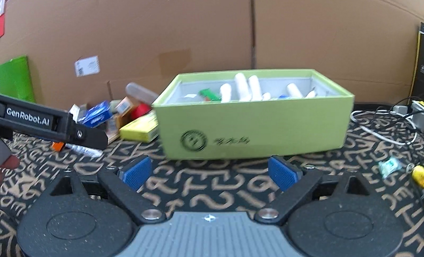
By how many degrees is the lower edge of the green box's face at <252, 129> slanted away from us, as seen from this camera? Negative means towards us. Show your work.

Normal (right, down, forward): x=-0.05, y=0.51, z=-0.86
Result: 31

